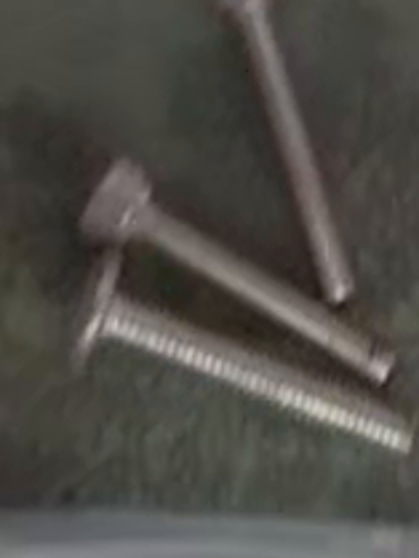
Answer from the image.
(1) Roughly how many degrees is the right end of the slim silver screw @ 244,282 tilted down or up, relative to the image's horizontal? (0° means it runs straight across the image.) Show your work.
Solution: Ends: right 393,372; left 93,190
Result: down by 31 degrees
